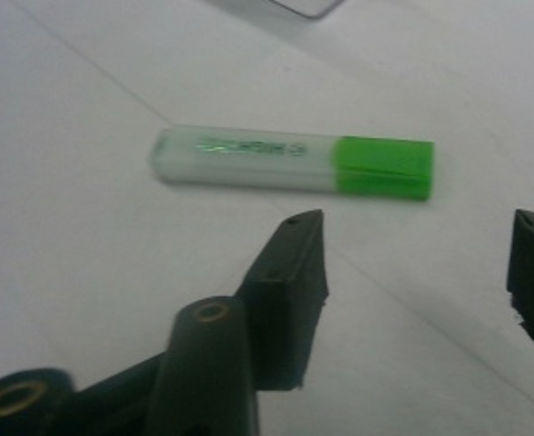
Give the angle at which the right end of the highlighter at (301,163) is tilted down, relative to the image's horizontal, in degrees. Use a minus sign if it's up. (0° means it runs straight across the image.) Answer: 4
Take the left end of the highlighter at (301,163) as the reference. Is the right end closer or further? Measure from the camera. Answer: Closer
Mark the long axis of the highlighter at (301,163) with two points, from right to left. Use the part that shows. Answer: (433,173) and (151,151)
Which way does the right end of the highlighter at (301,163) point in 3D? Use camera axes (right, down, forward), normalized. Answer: x=0.93, y=0.09, z=-0.35
